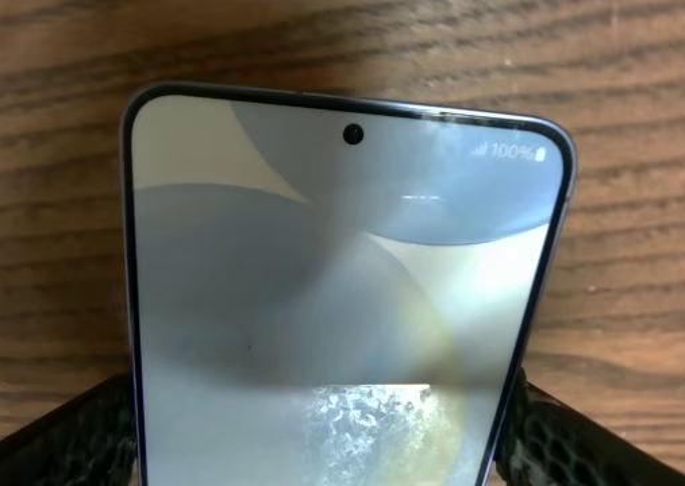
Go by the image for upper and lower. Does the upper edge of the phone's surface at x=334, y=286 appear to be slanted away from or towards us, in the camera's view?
towards
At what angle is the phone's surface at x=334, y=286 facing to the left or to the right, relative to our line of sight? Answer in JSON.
{"direction": "right", "degrees": 3}
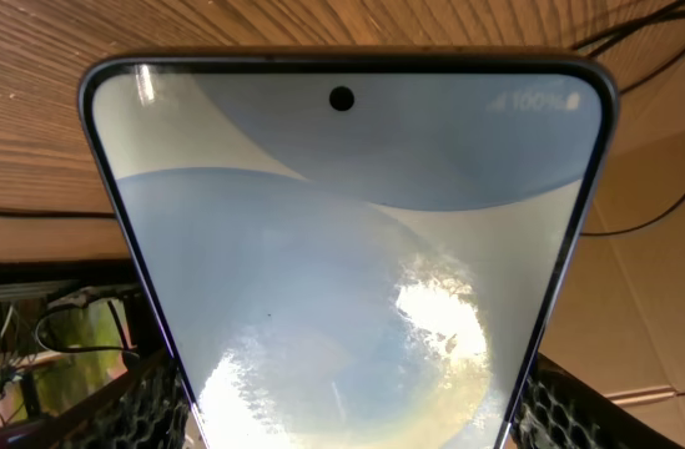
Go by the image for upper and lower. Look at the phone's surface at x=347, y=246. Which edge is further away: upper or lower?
the lower edge
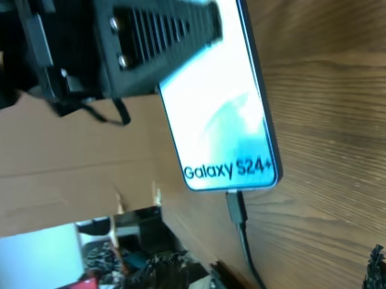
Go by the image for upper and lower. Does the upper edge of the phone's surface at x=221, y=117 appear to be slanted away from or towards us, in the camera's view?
towards
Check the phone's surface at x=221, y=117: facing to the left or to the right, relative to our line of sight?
left
